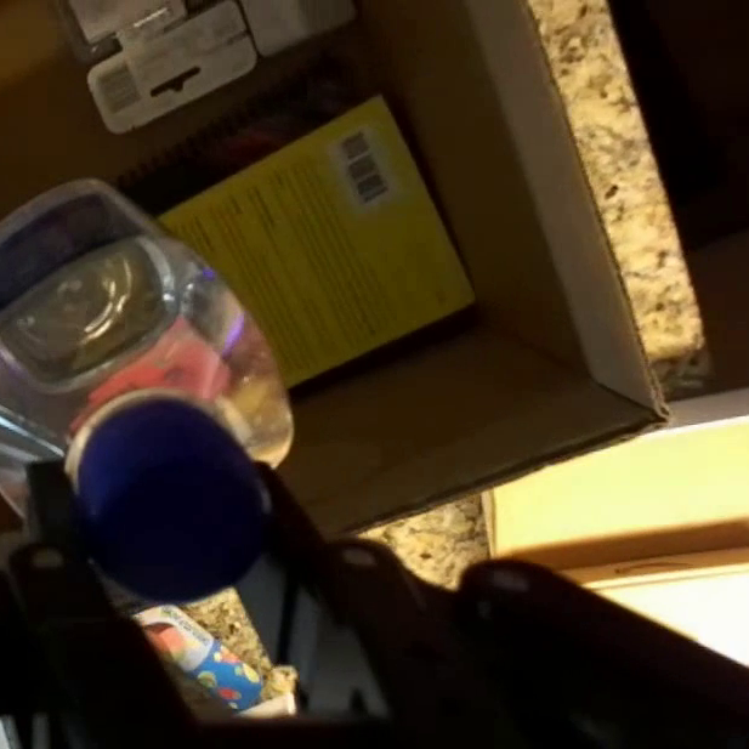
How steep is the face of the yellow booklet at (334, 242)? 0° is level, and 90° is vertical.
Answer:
2°.
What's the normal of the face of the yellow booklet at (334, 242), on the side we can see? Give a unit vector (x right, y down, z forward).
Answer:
x=0.16, y=0.23, z=-0.96
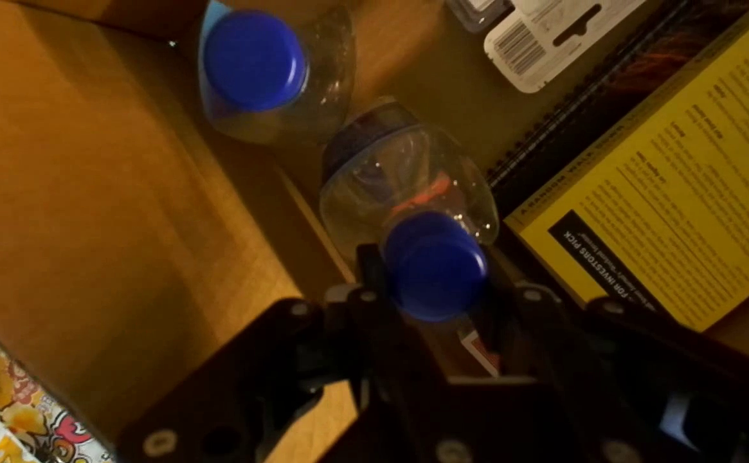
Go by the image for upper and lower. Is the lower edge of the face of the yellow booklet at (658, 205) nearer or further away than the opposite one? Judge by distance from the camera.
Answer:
Further away.
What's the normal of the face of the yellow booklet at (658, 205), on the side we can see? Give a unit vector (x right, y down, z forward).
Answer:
x=0.04, y=0.26, z=-0.97
